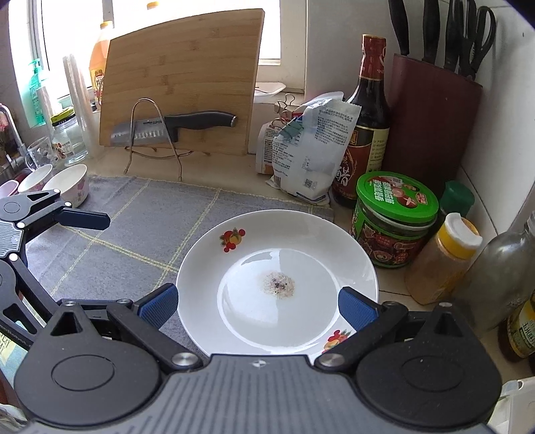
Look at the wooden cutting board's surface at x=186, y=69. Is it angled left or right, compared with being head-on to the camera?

left

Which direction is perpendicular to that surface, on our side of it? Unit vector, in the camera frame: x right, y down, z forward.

[-0.27, 0.29, -0.92]

